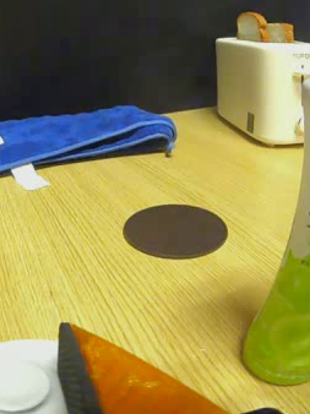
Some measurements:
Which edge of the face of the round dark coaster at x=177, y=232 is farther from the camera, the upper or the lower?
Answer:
Upper
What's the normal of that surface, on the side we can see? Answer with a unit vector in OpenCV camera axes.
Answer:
[0.02, -0.87, -0.49]
